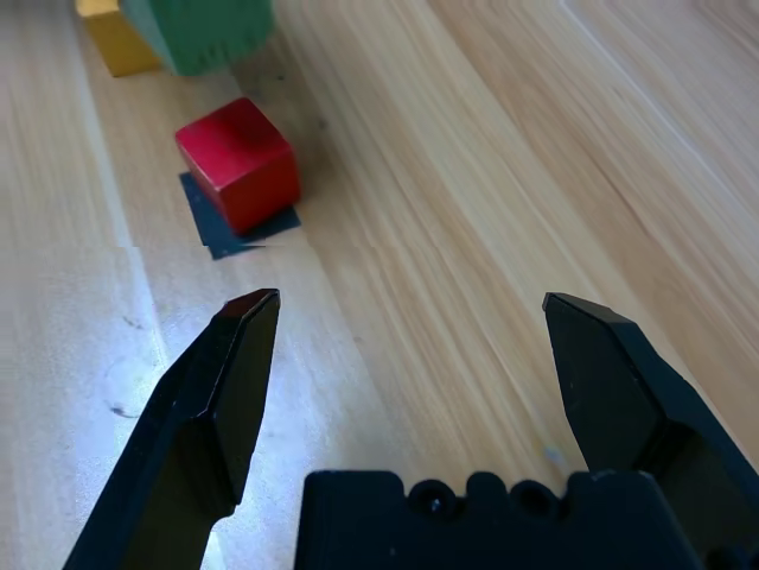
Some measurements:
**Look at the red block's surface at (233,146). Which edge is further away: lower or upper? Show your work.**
Normal (right, down, forward): x=0.03, y=-0.38, z=-0.92
Result: Upper

